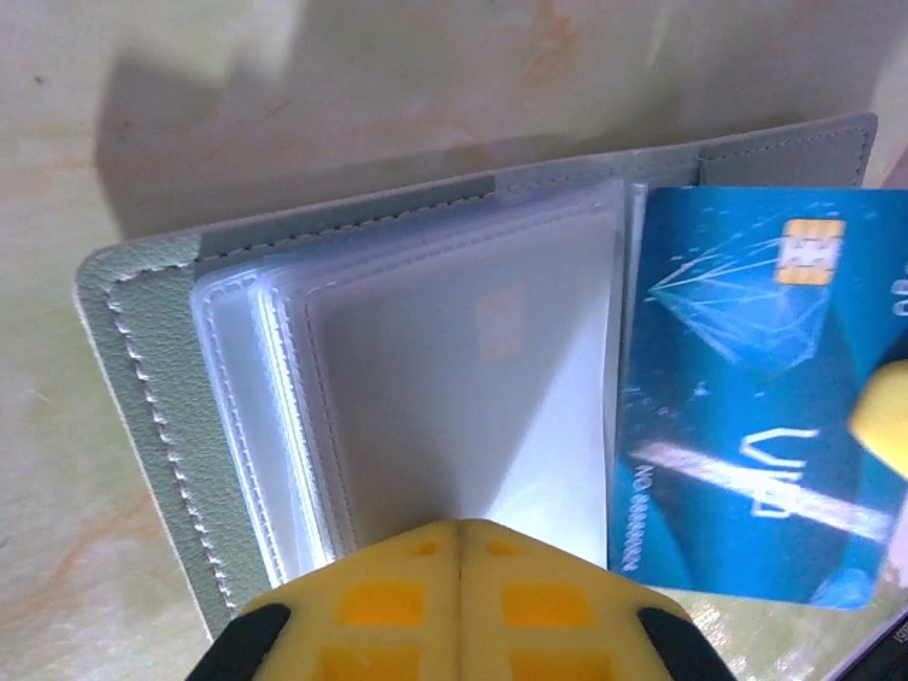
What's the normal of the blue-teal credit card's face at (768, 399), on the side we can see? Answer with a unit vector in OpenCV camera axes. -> [-0.22, 0.34, -0.91]
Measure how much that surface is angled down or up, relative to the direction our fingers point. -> Up by 9°
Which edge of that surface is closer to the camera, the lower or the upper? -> The upper edge
